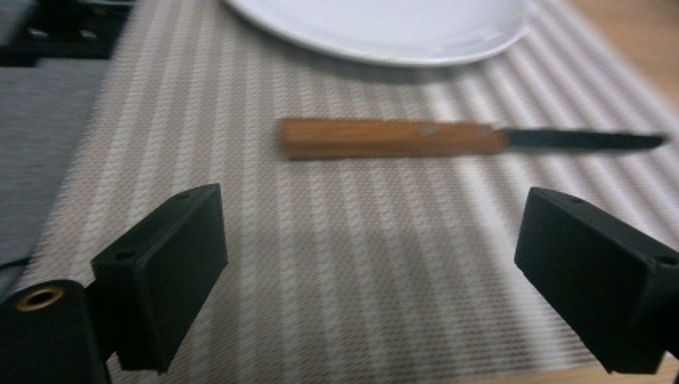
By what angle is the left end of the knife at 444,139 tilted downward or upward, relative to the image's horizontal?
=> 0°
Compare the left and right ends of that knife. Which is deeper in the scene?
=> right
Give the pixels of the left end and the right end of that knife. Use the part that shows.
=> 277,138 and 666,141
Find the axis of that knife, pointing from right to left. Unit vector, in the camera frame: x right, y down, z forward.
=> [-0.97, 0.03, -0.23]
